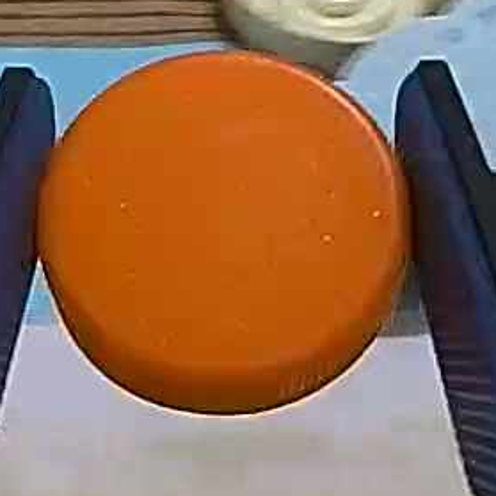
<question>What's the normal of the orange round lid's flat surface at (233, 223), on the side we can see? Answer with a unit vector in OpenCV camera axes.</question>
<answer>[0.06, -0.35, -0.94]</answer>
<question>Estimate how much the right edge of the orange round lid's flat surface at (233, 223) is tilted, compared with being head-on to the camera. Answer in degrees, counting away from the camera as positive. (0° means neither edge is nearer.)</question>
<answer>3</answer>
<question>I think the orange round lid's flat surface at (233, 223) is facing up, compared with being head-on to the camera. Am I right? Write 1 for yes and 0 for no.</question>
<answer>1</answer>
